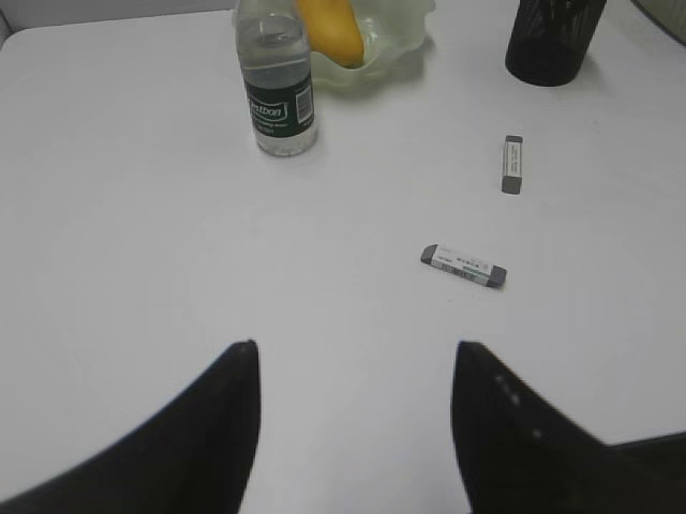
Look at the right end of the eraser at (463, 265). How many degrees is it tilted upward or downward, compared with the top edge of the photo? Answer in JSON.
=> {"direction": "down", "degrees": 22}
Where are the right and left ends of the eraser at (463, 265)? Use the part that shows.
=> (504, 281) and (423, 250)
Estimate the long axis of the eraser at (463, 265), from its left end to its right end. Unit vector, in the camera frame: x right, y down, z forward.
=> x=0.88, y=0.37, z=-0.29
